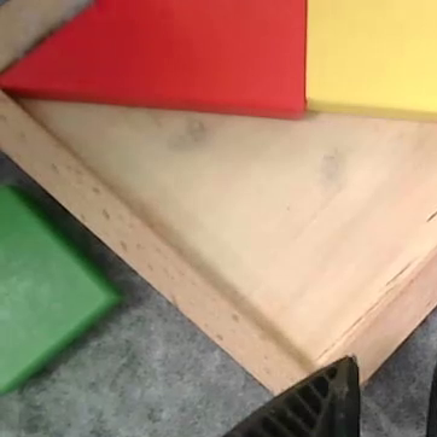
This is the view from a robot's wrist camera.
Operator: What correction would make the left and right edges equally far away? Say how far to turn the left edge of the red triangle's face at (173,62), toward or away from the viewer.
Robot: Turn it 10 degrees toward the viewer.
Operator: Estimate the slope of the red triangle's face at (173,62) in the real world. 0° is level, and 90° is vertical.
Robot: 2 degrees.
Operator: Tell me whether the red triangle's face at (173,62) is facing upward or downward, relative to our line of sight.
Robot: Upward.
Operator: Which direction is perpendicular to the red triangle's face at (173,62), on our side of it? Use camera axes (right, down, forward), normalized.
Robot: x=-0.11, y=-0.10, z=-0.99
